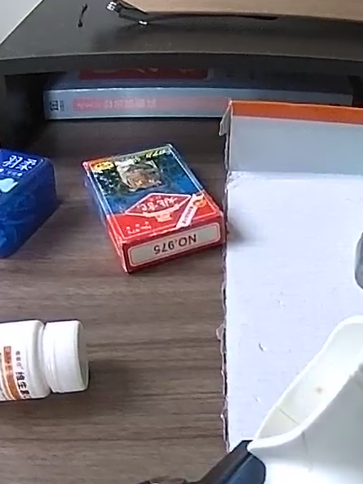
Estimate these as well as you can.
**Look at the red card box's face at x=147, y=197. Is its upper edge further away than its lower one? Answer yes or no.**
yes

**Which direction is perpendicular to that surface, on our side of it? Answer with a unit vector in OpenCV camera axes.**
(-0.04, -0.79, -0.62)

